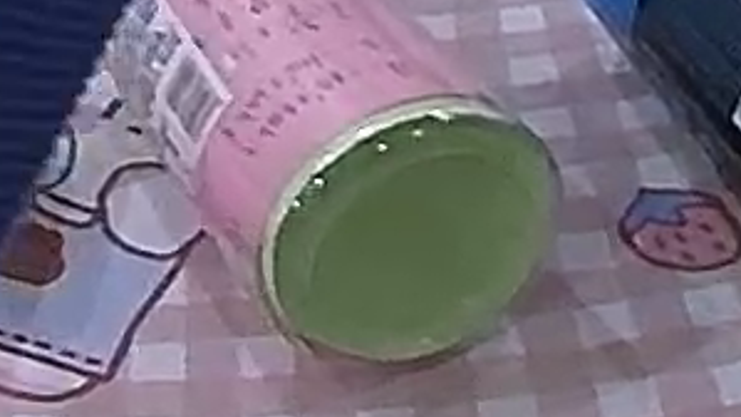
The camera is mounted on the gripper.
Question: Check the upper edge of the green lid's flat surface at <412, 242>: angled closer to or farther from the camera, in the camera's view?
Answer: Closer

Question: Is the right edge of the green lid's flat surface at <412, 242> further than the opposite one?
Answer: Yep

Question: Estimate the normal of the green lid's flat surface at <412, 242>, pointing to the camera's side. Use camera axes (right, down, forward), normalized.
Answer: [0.47, 0.51, -0.72]

